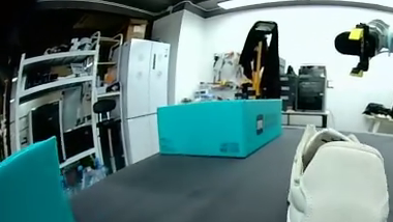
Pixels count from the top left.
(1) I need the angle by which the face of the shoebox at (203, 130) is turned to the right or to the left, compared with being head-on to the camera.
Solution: 34° left
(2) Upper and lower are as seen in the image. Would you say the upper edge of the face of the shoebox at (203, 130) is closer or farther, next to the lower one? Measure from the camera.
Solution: closer
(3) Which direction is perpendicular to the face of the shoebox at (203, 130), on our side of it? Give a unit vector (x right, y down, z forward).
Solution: [-0.58, 0.07, -0.81]
